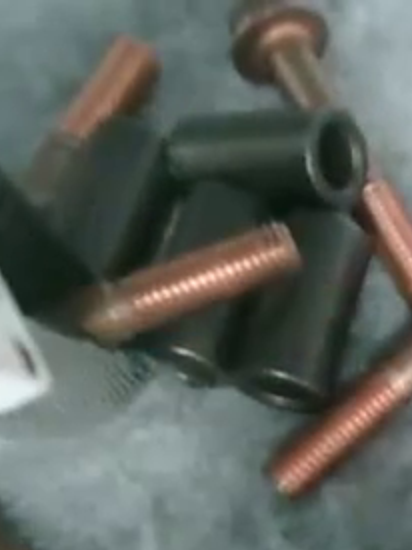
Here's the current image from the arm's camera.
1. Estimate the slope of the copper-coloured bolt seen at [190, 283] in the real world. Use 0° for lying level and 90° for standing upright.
1 degree
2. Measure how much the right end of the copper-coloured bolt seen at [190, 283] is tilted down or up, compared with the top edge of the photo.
up by 21 degrees
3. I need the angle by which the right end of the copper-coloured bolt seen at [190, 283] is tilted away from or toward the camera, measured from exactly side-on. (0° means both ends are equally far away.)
toward by 5 degrees
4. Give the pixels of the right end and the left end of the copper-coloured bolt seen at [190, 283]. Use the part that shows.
[295, 243] and [78, 326]
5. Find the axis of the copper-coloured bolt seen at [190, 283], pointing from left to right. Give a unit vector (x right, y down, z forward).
[0.91, -0.40, -0.07]
